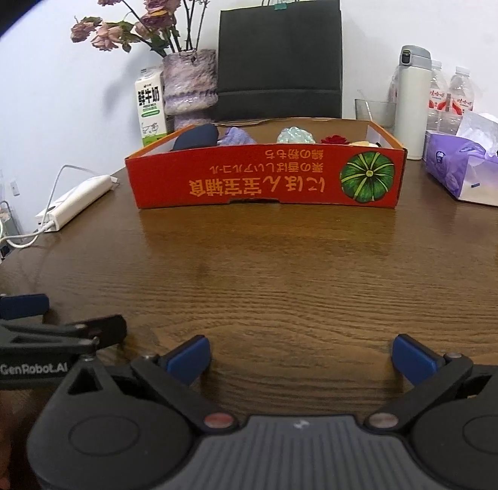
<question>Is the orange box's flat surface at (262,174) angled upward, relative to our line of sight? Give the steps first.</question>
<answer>Normal (right, down, forward): (-0.19, 0.60, -0.78)
Result: no</answer>
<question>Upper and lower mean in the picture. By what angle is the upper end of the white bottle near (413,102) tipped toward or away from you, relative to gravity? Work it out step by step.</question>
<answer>Ends: upper (415,46); lower (407,158)
Axis, lower to upper (right, down, forward): (-0.14, -0.82, -0.55)
Up: (-0.11, -0.84, -0.53)
Result: toward by 2°</answer>
